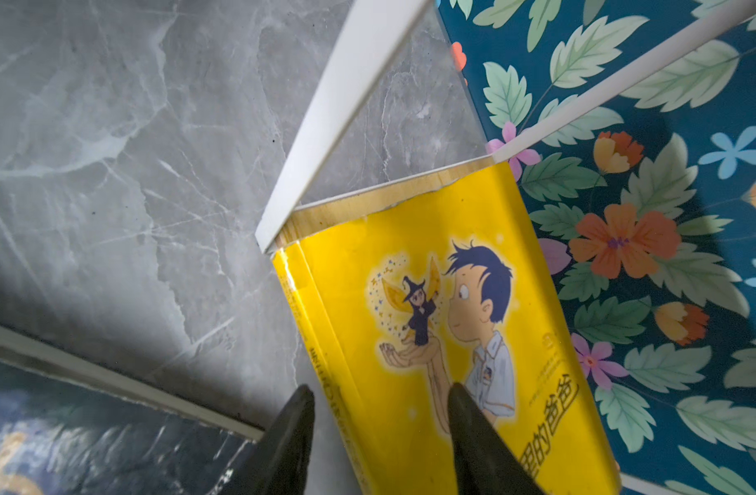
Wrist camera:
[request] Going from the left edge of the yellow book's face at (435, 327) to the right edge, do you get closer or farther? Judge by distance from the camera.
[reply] Farther.
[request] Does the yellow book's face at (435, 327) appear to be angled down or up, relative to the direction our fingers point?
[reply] Up.
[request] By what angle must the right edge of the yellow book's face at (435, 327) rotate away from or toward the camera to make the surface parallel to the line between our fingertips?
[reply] Turn it toward the camera by 27 degrees.
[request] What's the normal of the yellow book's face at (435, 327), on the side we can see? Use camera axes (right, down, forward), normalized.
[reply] (0.46, -0.14, -0.88)
